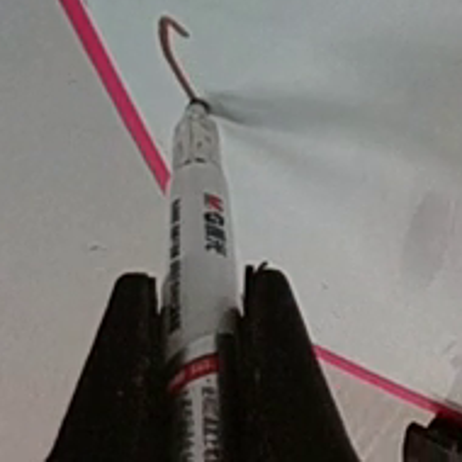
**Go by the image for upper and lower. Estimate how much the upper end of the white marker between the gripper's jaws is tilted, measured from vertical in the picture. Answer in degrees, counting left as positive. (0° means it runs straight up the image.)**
-1

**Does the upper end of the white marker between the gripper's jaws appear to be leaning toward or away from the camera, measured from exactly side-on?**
Away

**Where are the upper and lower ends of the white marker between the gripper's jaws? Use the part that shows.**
(202,101) and (197,461)

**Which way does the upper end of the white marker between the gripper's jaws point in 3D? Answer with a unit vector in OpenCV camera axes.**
(-0.03, -0.54, 0.84)

